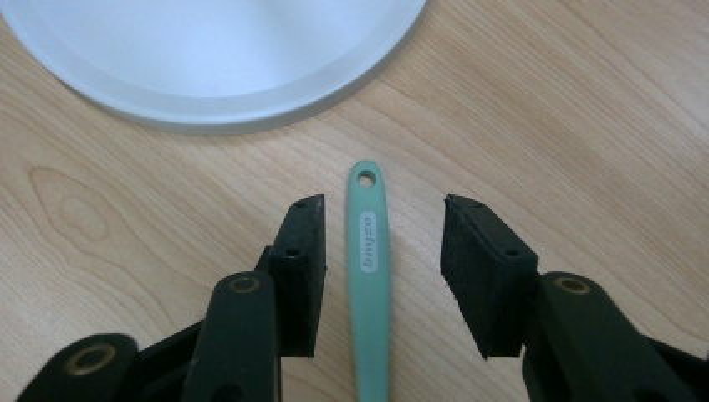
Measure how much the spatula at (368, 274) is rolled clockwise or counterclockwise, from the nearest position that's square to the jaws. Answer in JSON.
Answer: {"direction": "counterclockwise", "degrees": 2}
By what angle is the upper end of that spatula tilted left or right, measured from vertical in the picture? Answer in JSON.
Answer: {"direction": "left", "degrees": 2}
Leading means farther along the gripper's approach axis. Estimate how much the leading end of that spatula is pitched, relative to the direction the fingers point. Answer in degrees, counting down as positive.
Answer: -63
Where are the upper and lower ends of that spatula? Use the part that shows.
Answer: (364, 161) and (372, 401)
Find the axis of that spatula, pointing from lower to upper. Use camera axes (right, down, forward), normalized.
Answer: [-0.03, -0.99, 0.16]
